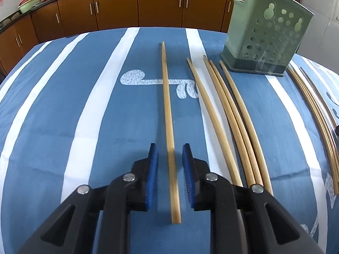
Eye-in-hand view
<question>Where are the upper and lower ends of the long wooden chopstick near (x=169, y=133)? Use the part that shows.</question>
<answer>(x=162, y=41) and (x=176, y=223)</answer>
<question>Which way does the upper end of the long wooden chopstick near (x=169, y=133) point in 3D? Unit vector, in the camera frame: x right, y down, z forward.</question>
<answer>x=-0.07, y=-0.84, z=0.54</answer>
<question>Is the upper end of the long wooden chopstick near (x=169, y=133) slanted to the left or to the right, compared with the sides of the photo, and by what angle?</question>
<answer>4° left</answer>
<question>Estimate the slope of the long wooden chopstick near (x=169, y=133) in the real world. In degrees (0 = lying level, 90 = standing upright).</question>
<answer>0°</answer>
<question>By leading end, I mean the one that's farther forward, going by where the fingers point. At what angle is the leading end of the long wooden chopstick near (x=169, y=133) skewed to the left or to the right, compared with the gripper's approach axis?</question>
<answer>5° left</answer>
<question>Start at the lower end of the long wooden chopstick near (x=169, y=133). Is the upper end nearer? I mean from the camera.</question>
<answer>No</answer>
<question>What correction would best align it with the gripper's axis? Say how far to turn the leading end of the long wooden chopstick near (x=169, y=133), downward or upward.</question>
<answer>Turn it 36° down</answer>
